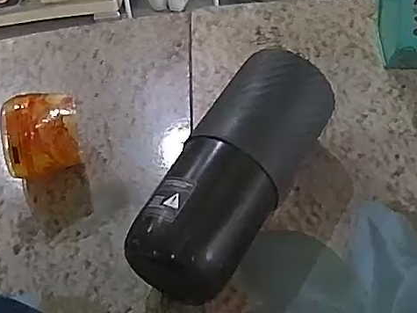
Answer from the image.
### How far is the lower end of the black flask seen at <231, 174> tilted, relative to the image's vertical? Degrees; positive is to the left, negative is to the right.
33

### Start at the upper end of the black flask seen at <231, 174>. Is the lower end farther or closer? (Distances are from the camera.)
closer

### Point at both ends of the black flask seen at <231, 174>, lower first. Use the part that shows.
<158, 290> and <308, 61>

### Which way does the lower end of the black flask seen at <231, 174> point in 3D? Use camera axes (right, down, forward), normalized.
x=-0.51, y=0.73, z=-0.45

